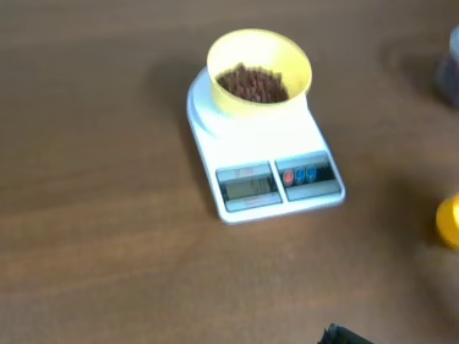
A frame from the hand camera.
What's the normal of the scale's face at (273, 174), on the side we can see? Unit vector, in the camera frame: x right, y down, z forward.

(0.25, -0.42, -0.87)

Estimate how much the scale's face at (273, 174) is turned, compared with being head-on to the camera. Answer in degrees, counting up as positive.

26

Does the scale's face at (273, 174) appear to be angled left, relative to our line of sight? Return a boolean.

false

